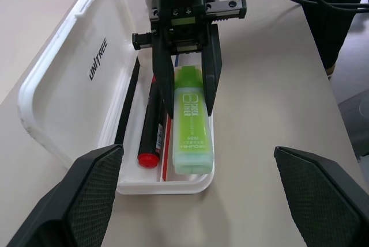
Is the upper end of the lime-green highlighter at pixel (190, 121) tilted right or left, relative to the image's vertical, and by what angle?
Left by 4°.
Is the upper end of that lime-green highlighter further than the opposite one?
Yep.
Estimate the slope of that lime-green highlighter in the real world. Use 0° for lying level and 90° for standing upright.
0°.
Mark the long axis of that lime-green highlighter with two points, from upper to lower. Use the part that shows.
(186, 66) and (194, 174)
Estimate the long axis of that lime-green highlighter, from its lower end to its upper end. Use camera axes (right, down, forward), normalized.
[-0.04, -0.78, 0.62]
